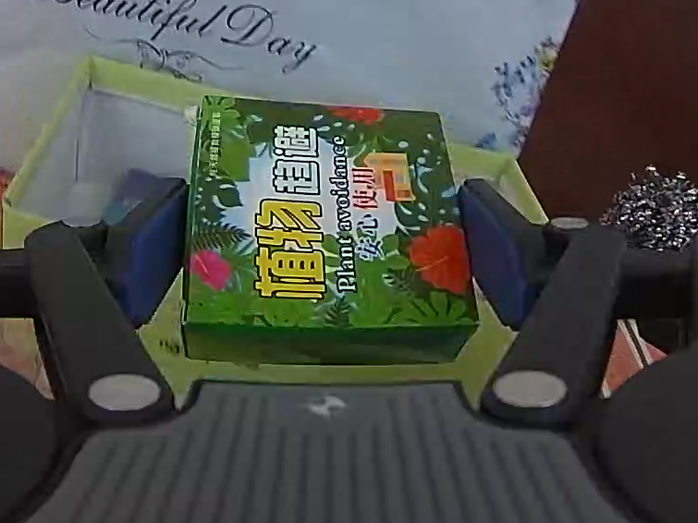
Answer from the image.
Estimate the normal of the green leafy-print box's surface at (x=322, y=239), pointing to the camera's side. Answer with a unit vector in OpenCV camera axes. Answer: x=0.15, y=-0.44, z=-0.89
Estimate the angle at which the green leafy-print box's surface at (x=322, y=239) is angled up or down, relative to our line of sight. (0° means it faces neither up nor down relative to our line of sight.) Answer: 28° up
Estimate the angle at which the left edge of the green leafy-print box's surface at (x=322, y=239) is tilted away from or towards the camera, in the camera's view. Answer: 7° towards the camera
